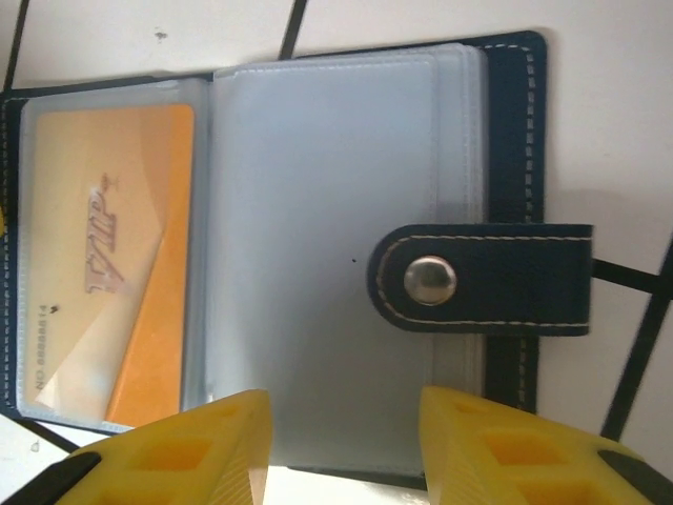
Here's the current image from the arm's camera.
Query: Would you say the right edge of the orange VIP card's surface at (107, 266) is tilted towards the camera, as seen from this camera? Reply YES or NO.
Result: YES
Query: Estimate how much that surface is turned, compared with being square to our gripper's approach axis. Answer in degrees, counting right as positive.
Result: -19
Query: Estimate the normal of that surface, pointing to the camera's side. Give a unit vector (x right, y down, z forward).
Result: [-0.31, -0.01, -0.95]
